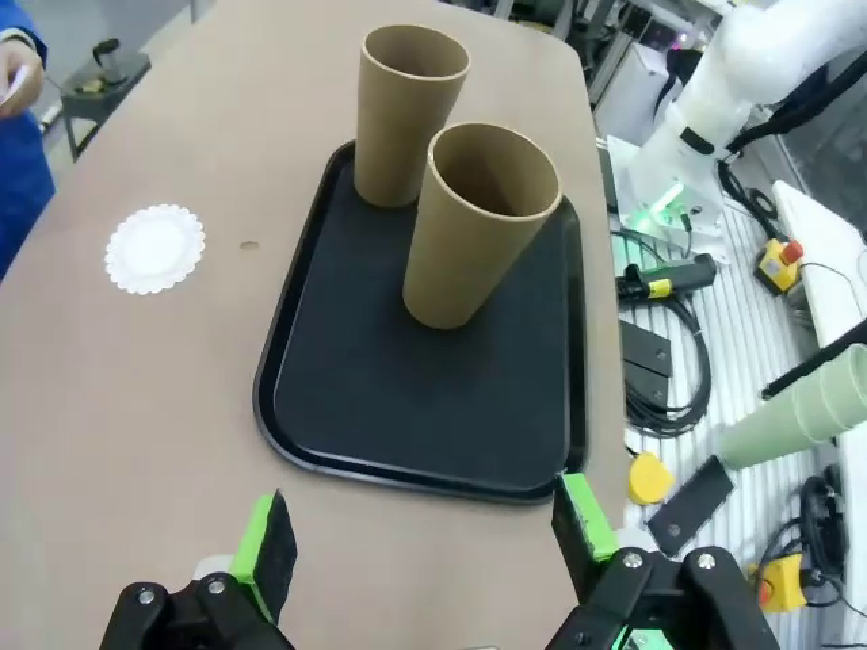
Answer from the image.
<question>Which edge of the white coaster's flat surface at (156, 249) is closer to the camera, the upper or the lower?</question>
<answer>Lower</answer>
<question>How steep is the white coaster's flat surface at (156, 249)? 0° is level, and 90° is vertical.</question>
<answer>0°</answer>
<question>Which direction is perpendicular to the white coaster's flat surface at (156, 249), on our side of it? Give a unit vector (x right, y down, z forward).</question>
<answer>[0.22, -0.47, -0.86]</answer>
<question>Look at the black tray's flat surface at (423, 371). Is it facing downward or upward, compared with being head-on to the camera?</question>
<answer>Up</answer>
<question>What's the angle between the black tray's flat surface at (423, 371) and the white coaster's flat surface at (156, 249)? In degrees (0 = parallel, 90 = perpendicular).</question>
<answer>1°</answer>
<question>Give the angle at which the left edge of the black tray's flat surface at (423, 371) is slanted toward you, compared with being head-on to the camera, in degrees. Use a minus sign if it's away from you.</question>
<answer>12</answer>
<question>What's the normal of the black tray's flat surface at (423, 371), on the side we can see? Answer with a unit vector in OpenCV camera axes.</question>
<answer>[0.22, -0.48, -0.85]</answer>
